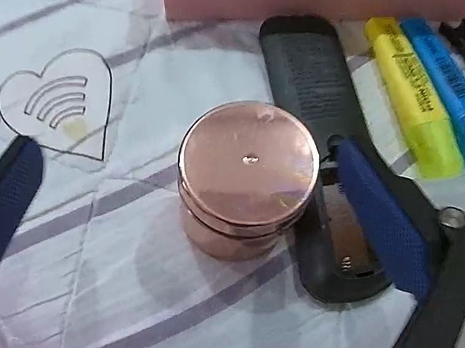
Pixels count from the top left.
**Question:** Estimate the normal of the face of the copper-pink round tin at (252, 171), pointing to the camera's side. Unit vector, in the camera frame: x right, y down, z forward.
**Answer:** [0.09, -0.34, -0.93]

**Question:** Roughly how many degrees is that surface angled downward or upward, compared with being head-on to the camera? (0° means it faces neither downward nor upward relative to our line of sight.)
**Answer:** Up by 21 degrees.

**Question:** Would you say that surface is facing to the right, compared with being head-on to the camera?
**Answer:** Yes.

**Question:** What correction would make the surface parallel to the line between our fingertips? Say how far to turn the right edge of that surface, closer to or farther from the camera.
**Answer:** Turn it farther from the camera by 1 degree.

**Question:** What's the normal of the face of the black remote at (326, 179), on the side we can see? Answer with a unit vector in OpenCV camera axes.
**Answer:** [0.06, -0.39, -0.92]

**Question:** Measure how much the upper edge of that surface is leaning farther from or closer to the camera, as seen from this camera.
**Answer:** Farther by 23 degrees.

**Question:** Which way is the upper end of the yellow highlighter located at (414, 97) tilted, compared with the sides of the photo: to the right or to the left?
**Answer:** Left.

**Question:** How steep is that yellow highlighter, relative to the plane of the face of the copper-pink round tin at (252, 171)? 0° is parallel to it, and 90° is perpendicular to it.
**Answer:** 2 degrees.

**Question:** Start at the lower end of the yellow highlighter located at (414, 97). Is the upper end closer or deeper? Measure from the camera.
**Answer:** Deeper.

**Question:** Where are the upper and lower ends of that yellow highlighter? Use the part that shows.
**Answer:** (375, 16) and (446, 181)

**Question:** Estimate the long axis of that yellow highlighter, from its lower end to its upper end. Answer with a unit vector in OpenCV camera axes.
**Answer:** [-0.11, -0.92, 0.36]

